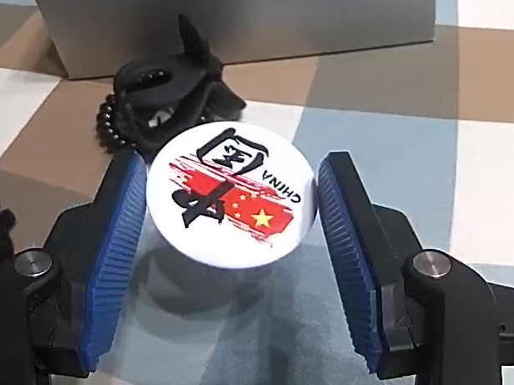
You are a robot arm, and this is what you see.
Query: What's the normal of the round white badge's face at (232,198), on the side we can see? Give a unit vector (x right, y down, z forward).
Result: x=0.08, y=-0.44, z=-0.90
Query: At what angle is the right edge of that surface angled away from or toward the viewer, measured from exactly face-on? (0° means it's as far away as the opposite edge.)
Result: away by 2 degrees
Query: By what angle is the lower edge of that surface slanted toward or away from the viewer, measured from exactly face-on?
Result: toward by 25 degrees
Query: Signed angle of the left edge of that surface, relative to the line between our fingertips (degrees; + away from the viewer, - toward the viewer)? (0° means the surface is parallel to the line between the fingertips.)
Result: -2
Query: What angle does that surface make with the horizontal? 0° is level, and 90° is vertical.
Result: 16 degrees
